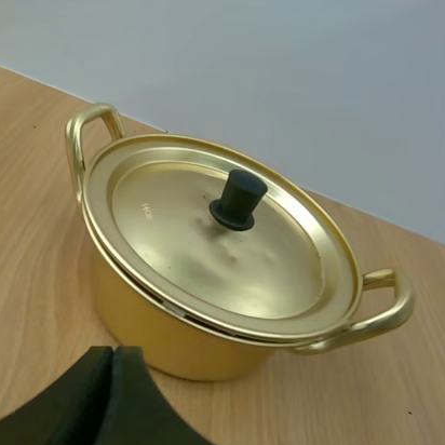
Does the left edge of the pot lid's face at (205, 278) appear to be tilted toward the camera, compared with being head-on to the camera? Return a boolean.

true

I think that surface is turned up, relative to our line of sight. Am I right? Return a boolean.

true

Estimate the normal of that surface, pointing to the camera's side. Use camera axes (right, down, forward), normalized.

[0.40, -0.75, -0.53]

